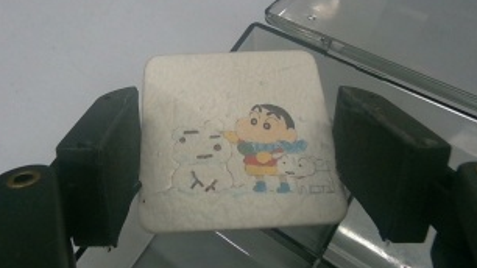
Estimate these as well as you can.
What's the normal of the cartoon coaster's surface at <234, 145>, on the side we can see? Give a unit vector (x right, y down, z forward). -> x=0.09, y=-0.36, z=-0.93
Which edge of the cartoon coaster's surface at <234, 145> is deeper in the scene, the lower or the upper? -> The upper edge.
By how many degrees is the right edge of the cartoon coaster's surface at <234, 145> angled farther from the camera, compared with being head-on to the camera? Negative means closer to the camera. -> 5
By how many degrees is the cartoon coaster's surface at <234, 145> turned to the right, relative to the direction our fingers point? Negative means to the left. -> 1
